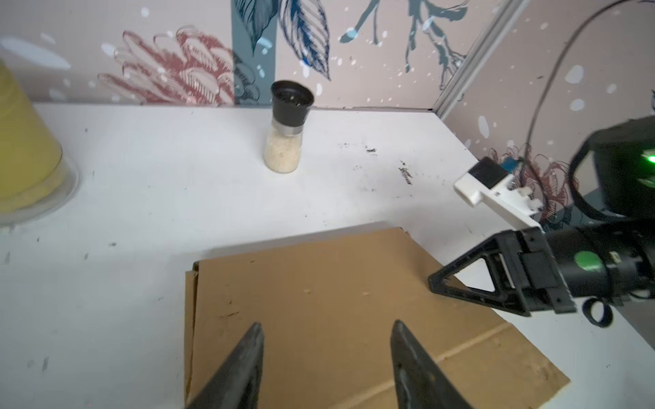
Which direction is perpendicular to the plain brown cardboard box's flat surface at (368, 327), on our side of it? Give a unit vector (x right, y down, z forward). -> (0.12, -0.88, -0.46)
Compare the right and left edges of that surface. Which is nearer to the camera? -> Left
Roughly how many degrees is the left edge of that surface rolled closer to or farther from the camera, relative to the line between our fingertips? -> Closer by 7°
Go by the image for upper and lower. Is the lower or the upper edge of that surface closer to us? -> Lower
